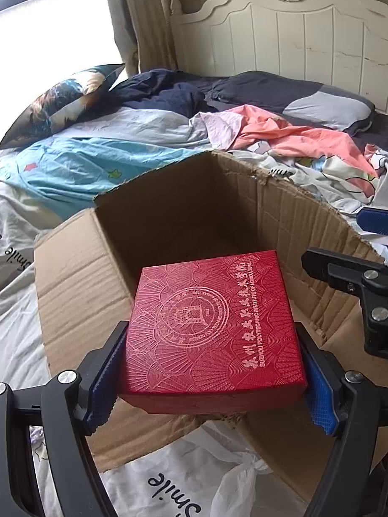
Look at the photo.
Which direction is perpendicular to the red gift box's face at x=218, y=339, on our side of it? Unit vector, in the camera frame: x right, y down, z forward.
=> x=-0.21, y=-0.72, z=-0.65
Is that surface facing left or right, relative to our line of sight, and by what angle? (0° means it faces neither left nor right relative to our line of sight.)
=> left by 10 deg
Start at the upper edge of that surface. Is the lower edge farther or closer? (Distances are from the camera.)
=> closer
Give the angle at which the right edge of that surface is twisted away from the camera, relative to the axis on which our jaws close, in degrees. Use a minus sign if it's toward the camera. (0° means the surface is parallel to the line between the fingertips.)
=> -11
